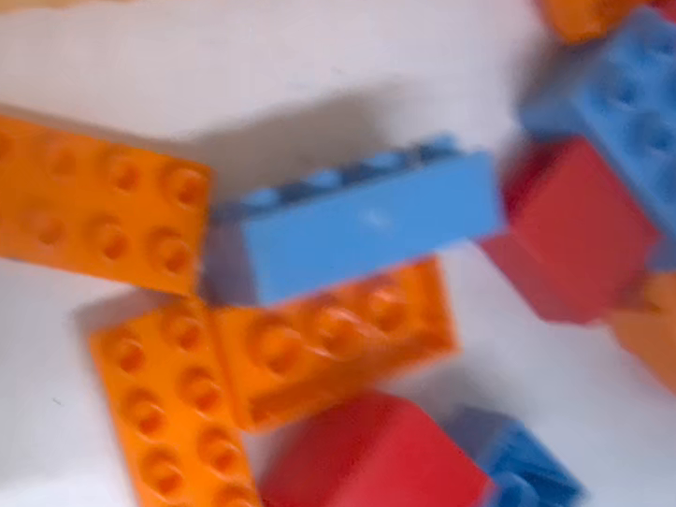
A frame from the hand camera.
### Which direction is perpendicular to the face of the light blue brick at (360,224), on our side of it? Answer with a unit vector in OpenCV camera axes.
(0.52, -0.01, -0.85)

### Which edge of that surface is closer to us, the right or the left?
the left edge

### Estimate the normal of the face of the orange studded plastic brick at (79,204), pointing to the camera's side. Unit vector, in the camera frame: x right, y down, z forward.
(0.54, -0.02, -0.84)

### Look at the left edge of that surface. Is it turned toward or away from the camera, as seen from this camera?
toward the camera

